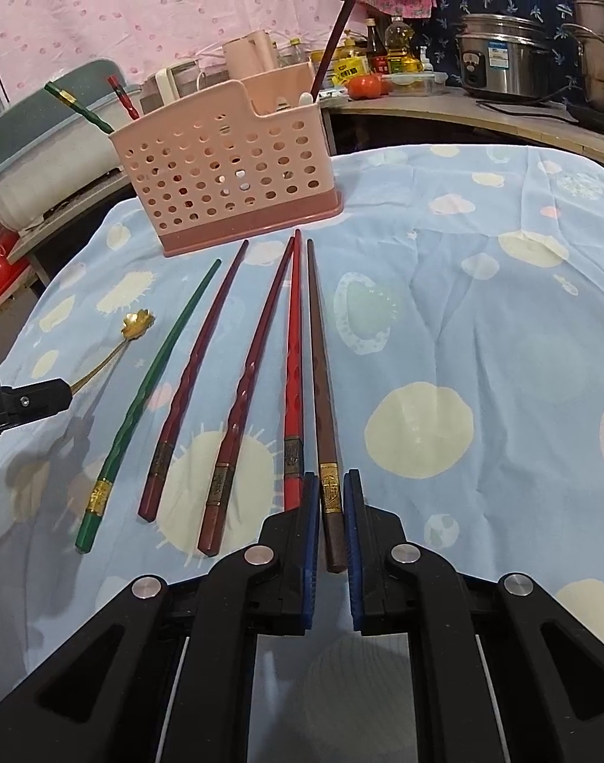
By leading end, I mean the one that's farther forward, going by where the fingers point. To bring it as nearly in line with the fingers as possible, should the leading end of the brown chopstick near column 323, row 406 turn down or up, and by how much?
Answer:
turn it down by 31°
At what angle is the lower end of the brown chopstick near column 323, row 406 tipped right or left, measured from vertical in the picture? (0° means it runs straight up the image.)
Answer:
right by 5°
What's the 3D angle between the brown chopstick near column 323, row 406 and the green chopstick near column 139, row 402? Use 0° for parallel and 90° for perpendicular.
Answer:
13°
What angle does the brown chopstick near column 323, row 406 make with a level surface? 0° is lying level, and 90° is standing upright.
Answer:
7°
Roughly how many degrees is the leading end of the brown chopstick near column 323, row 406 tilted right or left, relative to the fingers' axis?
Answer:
left by 5°
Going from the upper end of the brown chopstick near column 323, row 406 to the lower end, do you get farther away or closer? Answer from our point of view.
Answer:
closer
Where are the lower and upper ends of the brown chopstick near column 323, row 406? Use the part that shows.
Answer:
column 338, row 572 and column 310, row 239
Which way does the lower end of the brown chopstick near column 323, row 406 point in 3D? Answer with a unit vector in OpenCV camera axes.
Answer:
(0.02, 0.68, -0.73)
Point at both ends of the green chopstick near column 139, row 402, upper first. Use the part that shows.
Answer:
column 220, row 260 and column 80, row 553
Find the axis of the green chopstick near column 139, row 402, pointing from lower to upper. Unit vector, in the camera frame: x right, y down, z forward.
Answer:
(0.16, -0.76, 0.63)
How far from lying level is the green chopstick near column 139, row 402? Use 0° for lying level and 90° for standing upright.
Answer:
3°
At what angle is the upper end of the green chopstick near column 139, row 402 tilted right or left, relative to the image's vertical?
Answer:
right by 25°
